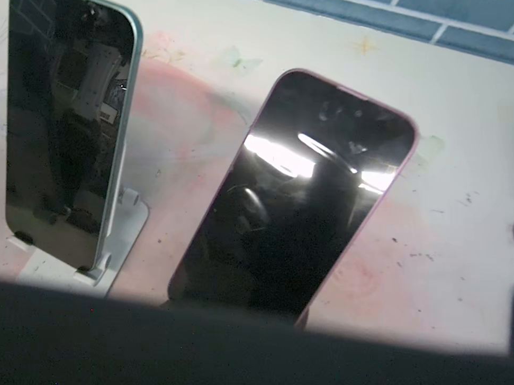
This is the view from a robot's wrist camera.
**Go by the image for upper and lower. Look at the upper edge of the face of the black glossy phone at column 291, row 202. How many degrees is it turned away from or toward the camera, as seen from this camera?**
toward by 5 degrees

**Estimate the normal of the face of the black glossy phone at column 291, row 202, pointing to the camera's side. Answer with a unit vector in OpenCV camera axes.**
(-0.13, 0.06, -0.99)

